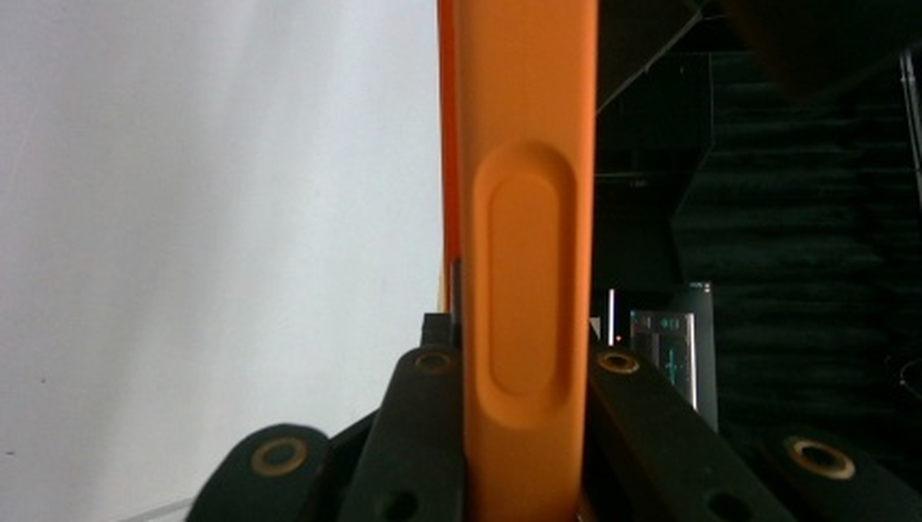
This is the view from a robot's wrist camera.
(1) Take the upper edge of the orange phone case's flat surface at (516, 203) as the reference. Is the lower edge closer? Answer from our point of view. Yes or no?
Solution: No.
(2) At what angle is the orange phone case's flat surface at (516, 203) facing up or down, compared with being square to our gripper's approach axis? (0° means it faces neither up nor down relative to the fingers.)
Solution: 1° up.
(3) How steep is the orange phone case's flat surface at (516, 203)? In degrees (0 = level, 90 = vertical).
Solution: 76°.
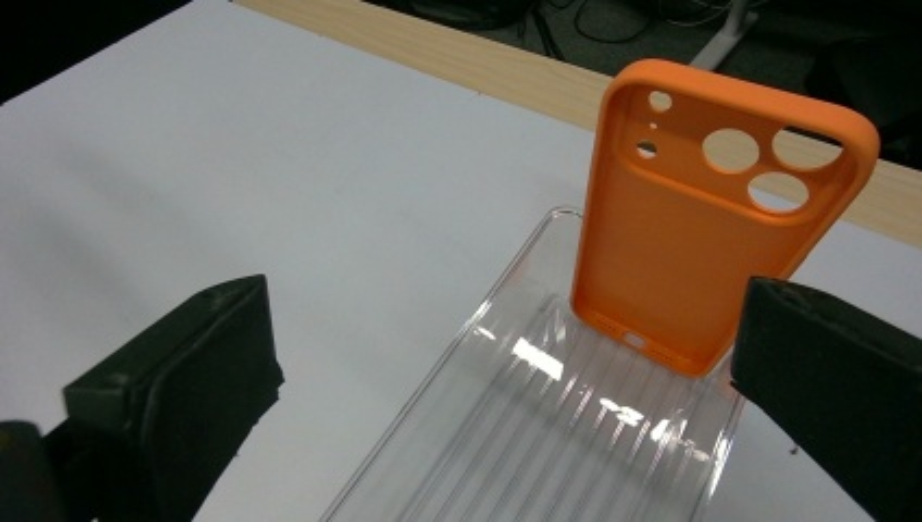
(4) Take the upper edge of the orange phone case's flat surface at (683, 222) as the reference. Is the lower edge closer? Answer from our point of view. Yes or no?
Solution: No.
